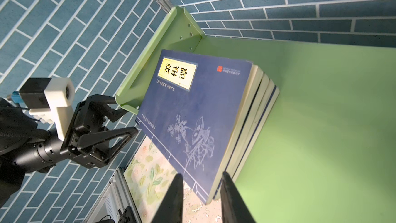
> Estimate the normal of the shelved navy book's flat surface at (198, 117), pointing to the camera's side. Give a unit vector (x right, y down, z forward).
x=-0.68, y=-0.15, z=-0.72
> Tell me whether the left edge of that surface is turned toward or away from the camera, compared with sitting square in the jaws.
Away from the camera.
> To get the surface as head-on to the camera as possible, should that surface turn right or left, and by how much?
Turn it right by 43 degrees.
